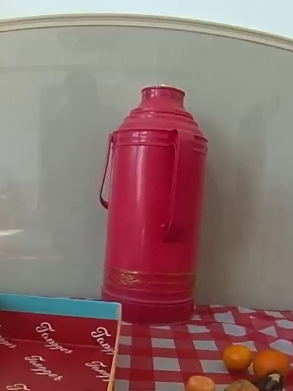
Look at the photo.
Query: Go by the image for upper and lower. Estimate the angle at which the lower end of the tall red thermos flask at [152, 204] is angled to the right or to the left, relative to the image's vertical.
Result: To the left by 2 degrees
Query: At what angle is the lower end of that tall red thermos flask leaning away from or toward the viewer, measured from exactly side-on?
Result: Away from the viewer by 2 degrees
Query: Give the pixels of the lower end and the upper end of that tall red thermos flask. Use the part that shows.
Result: [147, 324] and [157, 85]
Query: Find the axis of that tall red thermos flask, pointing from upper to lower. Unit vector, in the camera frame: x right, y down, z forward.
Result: x=-0.04, y=1.00, z=0.01
